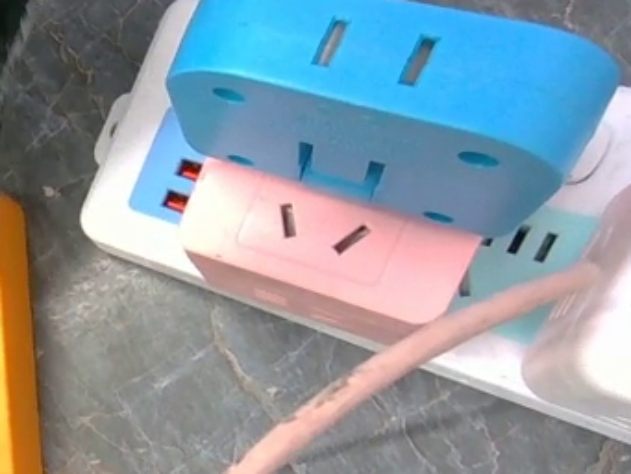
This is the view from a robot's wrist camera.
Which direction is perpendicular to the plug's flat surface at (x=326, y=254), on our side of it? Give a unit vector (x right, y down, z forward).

[-0.01, -0.16, -0.99]

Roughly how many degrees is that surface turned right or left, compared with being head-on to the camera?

0 degrees

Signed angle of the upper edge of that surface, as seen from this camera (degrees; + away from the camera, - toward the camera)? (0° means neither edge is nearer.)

8

